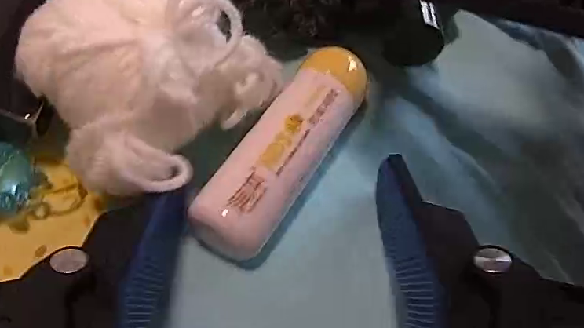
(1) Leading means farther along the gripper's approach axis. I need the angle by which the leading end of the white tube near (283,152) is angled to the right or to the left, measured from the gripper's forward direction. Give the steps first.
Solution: Ends: upper (353,54); lower (211,248)
Axis, lower to upper (right, down, forward): x=0.51, y=-0.73, z=0.45
Fingers: x=-0.03, y=-0.49, z=0.87
Result: right by 36 deg
